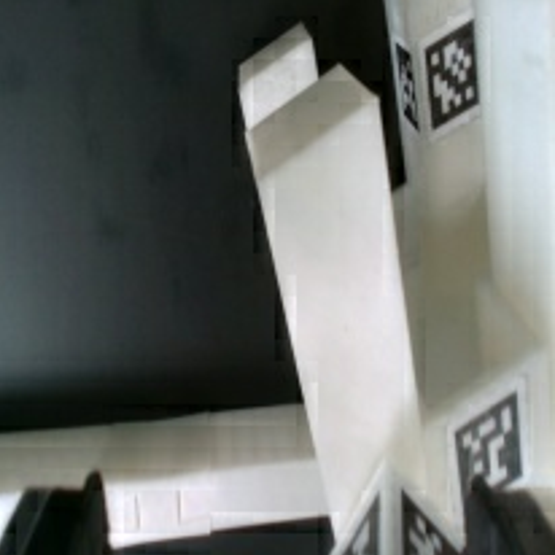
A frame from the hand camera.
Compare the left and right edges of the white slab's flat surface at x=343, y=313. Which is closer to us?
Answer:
left
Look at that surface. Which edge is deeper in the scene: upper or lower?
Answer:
lower
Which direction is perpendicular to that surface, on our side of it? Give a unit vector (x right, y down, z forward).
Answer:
x=0.15, y=0.39, z=-0.91
